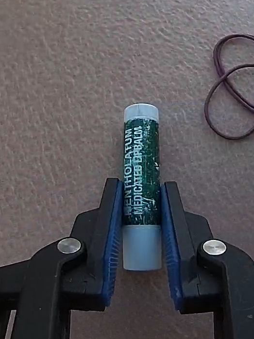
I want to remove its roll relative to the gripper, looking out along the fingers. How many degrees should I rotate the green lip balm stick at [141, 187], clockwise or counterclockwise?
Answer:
turn it clockwise by 1°
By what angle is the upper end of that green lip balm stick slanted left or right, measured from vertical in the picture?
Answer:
0°
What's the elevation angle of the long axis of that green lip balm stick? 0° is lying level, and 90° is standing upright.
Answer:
1°
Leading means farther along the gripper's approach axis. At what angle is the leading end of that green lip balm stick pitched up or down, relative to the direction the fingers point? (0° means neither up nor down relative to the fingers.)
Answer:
up by 50°
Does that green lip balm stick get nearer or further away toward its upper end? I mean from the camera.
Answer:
further away
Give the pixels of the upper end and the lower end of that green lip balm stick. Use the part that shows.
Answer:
[140, 103] and [141, 270]
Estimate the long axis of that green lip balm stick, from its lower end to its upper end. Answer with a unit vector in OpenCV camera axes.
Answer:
(0.01, -0.97, 0.23)
